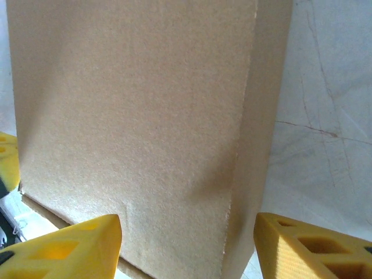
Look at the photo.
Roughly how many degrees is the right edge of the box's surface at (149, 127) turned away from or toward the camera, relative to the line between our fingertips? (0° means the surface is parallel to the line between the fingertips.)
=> 32 deg toward
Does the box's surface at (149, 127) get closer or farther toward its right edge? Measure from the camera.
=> closer
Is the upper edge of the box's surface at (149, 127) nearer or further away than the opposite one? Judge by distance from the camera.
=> nearer
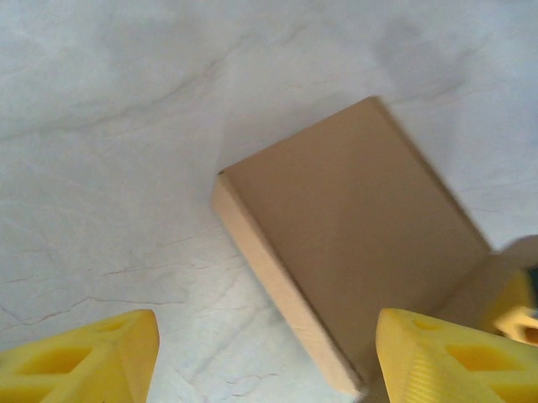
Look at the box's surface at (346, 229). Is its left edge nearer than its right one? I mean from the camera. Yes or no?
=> yes
